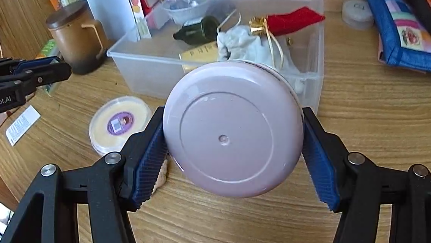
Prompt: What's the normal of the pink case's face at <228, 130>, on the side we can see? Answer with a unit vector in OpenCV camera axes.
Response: (-0.35, 0.25, -0.90)

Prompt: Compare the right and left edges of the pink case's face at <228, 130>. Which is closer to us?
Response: Right

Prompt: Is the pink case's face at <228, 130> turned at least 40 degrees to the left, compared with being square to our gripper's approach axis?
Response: No

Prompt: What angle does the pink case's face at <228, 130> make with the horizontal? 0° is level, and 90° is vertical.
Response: 52 degrees

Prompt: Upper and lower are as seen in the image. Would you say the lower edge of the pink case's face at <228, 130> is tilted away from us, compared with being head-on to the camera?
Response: Yes

